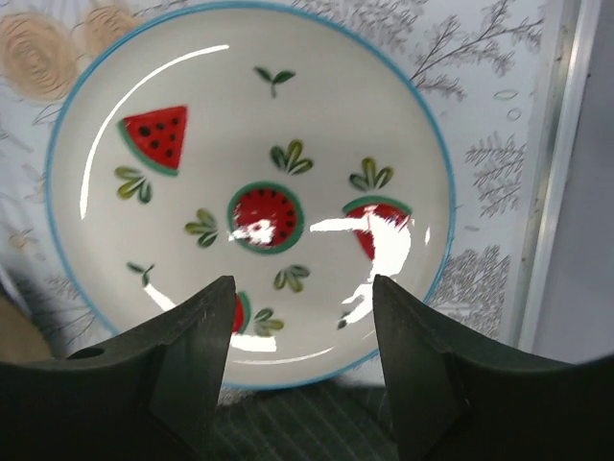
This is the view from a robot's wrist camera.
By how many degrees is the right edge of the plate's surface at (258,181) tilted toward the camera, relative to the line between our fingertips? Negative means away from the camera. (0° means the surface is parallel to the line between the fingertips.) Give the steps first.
Normal (right, down, forward): (0.03, 0.39, -0.92)
Line between the fingertips: (1.00, 0.00, -0.01)
Result: -2
